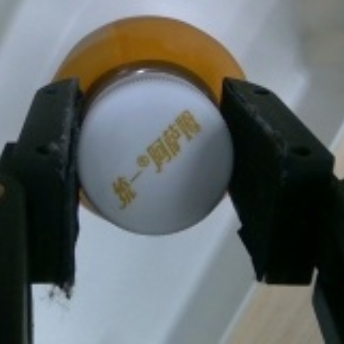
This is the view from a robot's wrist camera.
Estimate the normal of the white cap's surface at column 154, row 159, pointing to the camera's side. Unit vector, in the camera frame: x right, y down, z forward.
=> x=0.15, y=0.19, z=-0.97
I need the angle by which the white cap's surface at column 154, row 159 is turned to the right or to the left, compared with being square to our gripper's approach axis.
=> To the right by 2 deg.
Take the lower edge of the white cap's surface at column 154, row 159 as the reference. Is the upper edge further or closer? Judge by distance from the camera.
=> Closer.
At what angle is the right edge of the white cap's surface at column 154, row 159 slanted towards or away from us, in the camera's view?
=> Away from us by 7 deg.
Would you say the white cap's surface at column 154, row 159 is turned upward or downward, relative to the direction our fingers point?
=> Upward.
